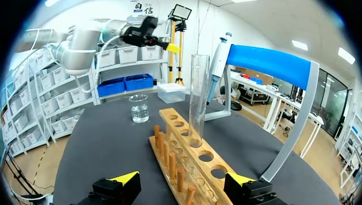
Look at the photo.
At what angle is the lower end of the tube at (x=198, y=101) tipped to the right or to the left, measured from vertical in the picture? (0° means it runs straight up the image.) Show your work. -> Ends: lower (x=194, y=147); upper (x=200, y=55)
Result: To the left by 3 degrees
